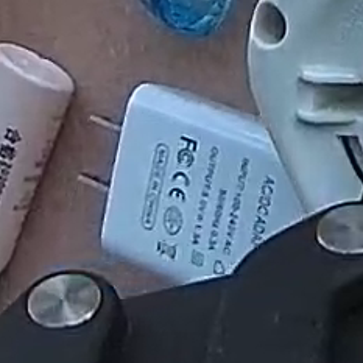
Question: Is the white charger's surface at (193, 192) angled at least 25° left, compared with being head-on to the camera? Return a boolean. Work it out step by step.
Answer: Normal (right, down, forward): (-0.58, -0.02, -0.81)
Result: true

